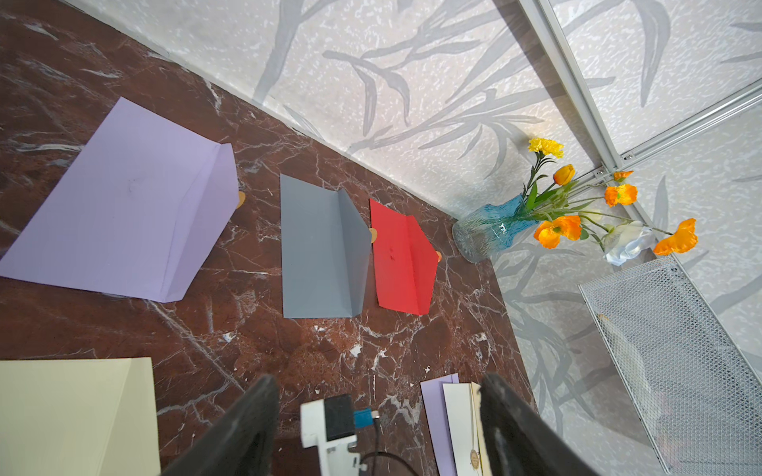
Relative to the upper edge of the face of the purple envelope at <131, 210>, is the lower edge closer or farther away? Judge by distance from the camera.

closer

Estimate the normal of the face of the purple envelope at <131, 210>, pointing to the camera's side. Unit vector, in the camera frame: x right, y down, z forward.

(0.64, -0.44, -0.63)

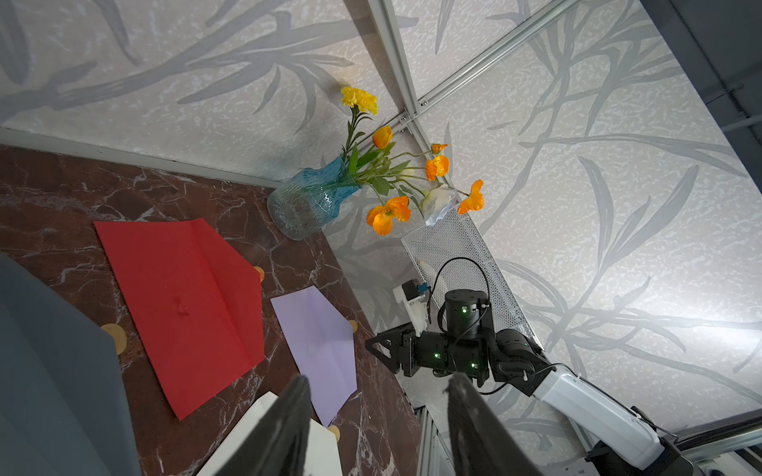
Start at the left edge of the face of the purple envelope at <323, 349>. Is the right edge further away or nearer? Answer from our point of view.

further away

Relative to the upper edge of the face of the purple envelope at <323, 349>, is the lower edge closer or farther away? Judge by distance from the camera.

closer

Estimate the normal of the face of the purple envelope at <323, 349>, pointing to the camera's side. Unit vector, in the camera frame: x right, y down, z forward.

(0.84, -0.48, -0.25)

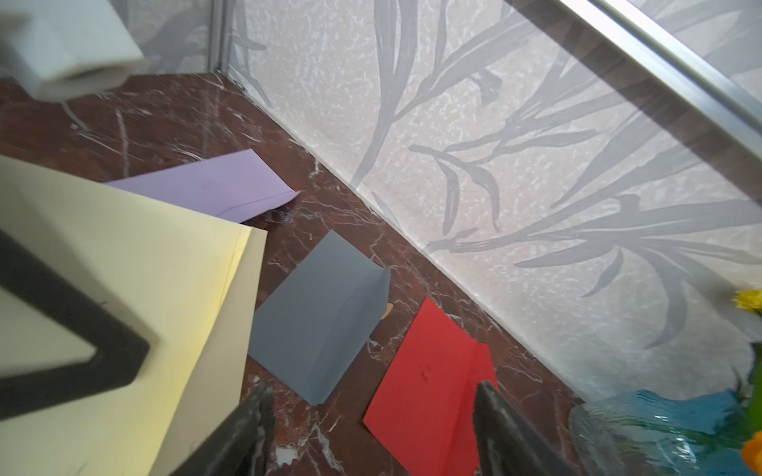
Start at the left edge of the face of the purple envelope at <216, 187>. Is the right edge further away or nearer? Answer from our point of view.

further away

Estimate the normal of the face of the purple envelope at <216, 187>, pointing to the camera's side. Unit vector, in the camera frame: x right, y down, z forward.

(0.47, -0.62, -0.63)

